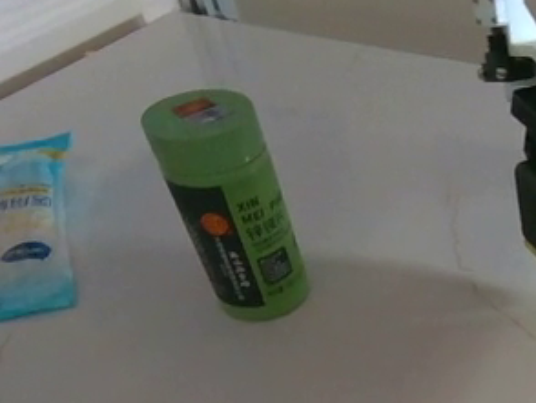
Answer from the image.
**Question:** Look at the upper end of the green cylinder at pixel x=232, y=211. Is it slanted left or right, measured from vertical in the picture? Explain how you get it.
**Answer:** Ends: upper x=188, y=91; lower x=270, y=318
Result: left

